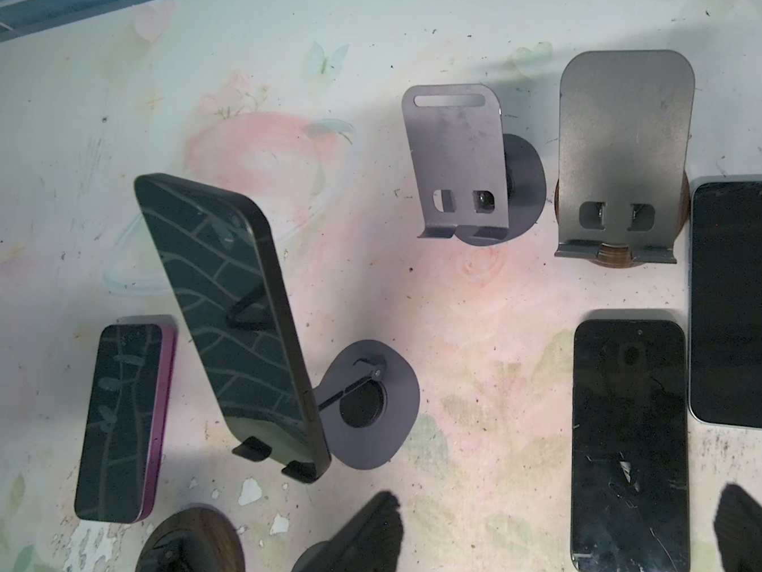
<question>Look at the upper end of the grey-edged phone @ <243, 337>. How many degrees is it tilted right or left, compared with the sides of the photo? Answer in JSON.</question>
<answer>{"direction": "left", "degrees": 21}</answer>
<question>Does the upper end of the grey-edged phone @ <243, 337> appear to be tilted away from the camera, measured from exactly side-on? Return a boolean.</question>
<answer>False</answer>
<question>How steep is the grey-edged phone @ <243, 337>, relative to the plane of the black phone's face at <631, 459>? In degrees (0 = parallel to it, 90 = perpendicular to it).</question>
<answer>34 degrees.</answer>
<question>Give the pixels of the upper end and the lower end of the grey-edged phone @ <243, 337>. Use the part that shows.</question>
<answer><180, 171> and <300, 488></answer>
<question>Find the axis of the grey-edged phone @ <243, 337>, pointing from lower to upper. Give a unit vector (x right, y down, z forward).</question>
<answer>(-0.16, -0.90, -0.41)</answer>
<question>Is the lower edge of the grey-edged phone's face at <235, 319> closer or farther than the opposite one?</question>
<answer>Farther.</answer>
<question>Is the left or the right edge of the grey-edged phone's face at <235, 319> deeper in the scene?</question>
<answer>Left.</answer>
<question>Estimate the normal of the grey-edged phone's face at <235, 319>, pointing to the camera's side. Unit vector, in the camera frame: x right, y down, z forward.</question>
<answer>(-0.65, 0.41, -0.64)</answer>
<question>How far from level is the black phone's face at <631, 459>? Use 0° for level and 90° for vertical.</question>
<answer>2 degrees.</answer>
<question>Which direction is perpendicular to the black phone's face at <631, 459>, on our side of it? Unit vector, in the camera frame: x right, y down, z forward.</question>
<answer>(-0.57, -0.16, -0.80)</answer>
